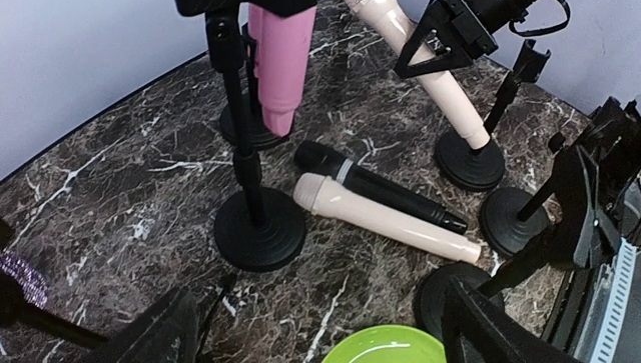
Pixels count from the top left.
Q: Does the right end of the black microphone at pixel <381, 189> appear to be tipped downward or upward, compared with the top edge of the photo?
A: Down.
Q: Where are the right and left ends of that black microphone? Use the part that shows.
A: <466, 229> and <297, 148>
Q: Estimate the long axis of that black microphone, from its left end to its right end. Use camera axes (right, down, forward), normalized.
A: x=0.88, y=0.45, z=-0.15
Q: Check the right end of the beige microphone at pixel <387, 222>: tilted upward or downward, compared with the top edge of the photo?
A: Down.
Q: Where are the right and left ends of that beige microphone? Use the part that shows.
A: <479, 256> and <296, 184>
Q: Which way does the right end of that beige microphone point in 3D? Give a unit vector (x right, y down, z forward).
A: x=0.92, y=0.39, z=-0.08
